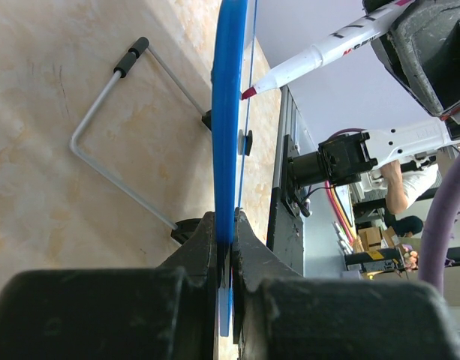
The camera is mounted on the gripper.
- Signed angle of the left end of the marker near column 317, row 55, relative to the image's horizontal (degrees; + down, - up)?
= 28
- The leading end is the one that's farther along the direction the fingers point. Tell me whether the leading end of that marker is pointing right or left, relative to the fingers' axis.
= Right.
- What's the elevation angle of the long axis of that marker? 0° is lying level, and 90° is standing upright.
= 65 degrees.
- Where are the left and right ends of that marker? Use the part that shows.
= column 240, row 97 and column 415, row 2
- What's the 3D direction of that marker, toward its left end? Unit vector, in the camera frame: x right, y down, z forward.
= [-0.89, 0.46, 0.07]
